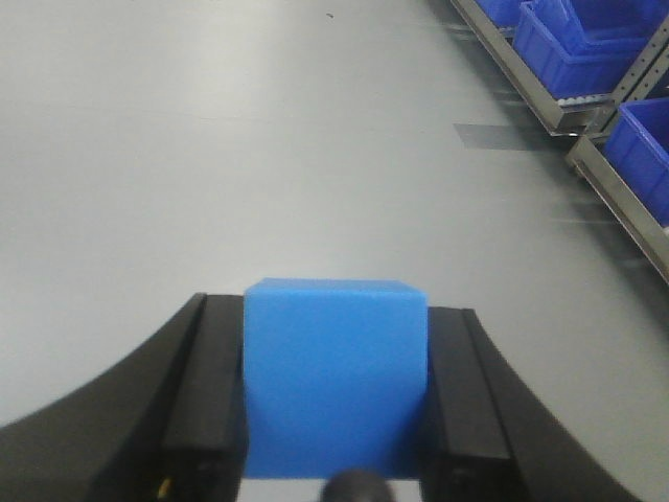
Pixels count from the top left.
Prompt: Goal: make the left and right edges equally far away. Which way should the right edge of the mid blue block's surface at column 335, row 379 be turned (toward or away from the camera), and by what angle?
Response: turn it 4 degrees toward the camera

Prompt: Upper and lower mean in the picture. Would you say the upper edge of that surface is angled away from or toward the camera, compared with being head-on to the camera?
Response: toward

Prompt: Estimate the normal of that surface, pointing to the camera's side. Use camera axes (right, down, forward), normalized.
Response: x=0.07, y=0.10, z=-0.99

